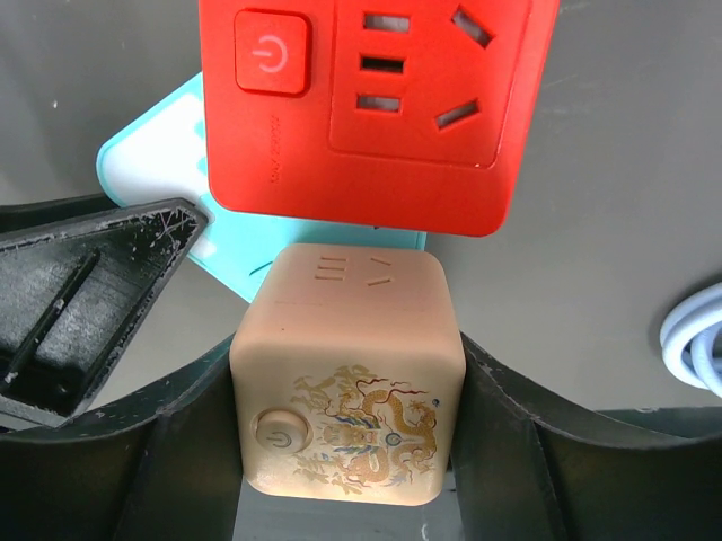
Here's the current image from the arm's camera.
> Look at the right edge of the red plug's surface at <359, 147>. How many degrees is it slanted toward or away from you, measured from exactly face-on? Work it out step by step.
Normal (right, down, forward): (-0.11, 0.40, -0.91)
Result: toward me by 6 degrees
